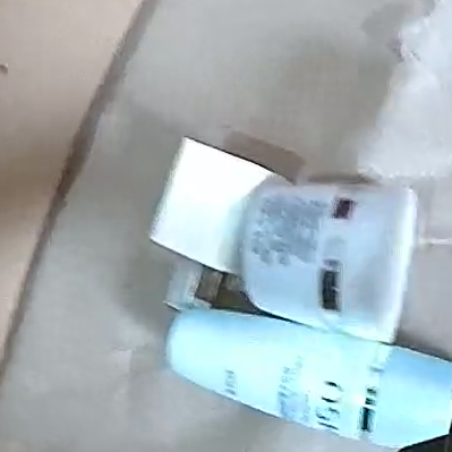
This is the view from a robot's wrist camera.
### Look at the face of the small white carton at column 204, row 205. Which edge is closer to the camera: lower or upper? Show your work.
Normal (right, down, forward): [-0.43, -0.10, -0.90]
Result: lower

